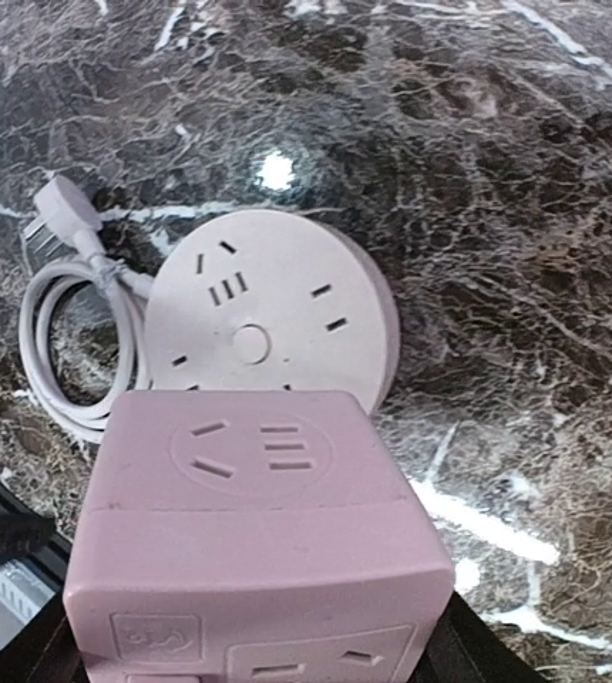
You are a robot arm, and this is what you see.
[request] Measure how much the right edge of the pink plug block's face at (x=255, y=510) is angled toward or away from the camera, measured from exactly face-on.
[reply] 4° away.
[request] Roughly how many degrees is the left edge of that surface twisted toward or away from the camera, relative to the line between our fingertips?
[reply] 3° toward.
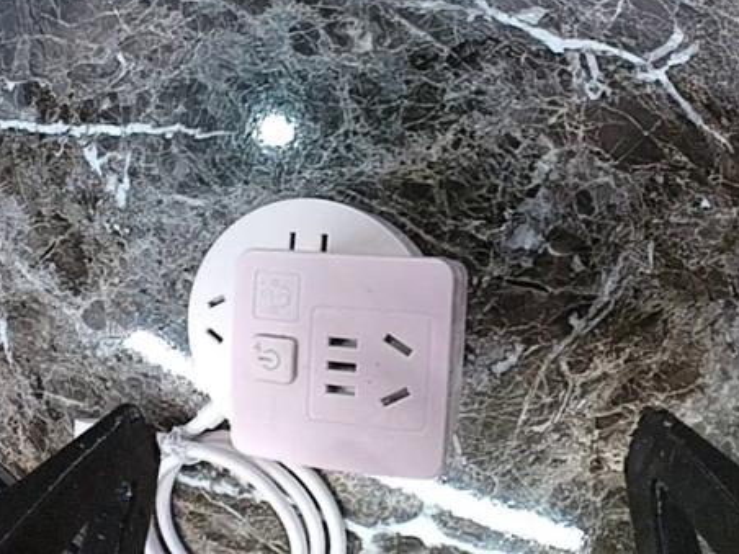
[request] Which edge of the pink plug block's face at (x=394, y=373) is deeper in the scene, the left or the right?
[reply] Left.
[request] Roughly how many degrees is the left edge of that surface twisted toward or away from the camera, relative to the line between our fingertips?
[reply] 9° away.
